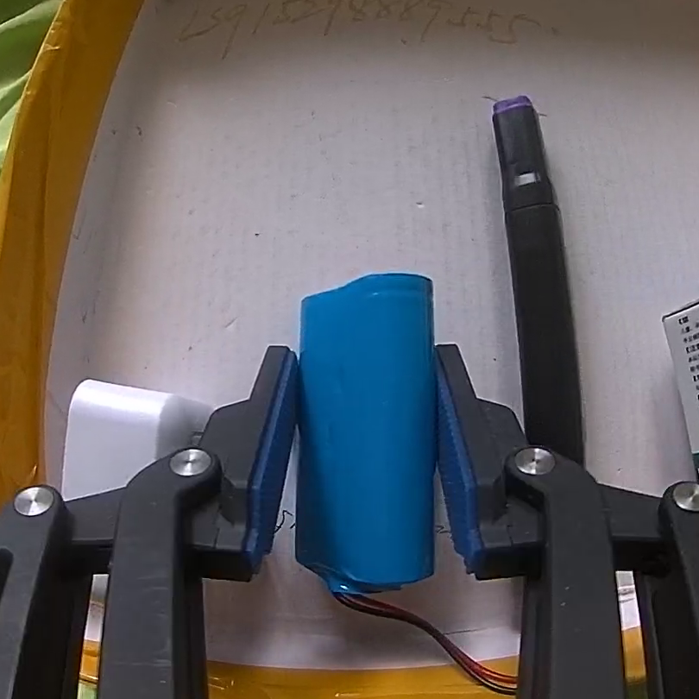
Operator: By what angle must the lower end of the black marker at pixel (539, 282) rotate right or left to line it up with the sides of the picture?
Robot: turn it left by 6 degrees
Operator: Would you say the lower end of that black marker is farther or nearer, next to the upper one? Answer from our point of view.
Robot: nearer
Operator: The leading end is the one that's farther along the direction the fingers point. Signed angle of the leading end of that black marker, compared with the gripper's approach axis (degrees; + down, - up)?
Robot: -53
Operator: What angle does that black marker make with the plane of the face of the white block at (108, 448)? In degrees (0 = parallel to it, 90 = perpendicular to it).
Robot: 3 degrees
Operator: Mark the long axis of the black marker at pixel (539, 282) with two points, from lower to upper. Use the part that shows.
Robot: (553, 468) and (512, 98)
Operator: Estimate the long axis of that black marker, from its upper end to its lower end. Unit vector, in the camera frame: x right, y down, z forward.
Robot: (0.00, 0.99, -0.15)
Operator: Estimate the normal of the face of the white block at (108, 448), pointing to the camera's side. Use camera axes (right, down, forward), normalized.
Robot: (-0.06, -0.20, -0.98)
